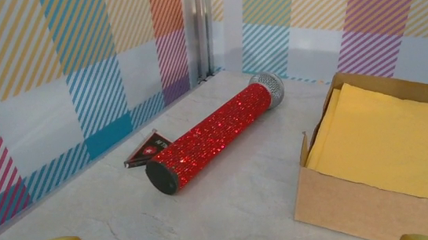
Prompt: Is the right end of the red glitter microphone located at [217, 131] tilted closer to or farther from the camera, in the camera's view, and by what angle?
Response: 46° farther

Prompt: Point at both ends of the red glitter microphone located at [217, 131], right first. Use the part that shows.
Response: [279, 78] and [153, 185]

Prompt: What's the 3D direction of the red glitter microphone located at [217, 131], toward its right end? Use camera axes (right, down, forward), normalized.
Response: x=0.57, y=-0.46, z=0.68

